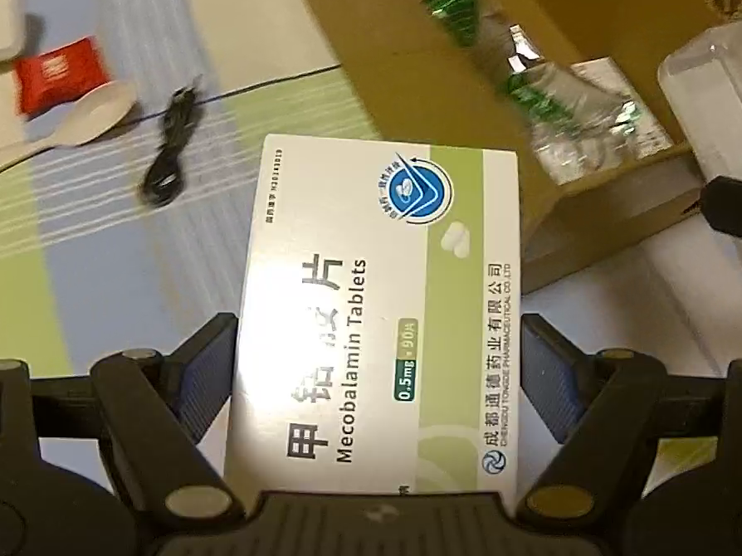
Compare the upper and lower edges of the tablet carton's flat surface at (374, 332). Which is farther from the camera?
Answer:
upper
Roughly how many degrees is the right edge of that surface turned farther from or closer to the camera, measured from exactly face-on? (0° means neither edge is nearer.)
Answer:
3° farther
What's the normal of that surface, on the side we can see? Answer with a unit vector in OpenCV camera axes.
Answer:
[0.04, -0.26, -0.96]
